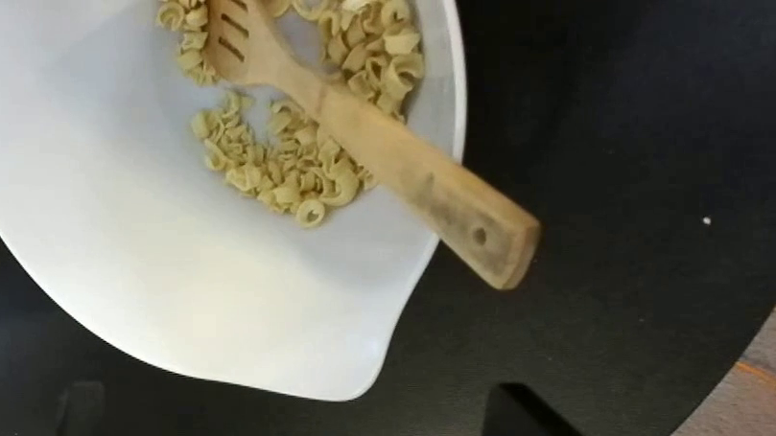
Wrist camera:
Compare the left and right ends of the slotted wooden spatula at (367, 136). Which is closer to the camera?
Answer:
Right
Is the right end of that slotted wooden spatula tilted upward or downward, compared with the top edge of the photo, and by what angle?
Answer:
37 degrees down
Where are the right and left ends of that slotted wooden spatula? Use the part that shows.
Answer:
(538, 264) and (200, 10)
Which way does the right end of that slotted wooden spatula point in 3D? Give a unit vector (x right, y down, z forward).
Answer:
[0.51, 0.47, -0.72]
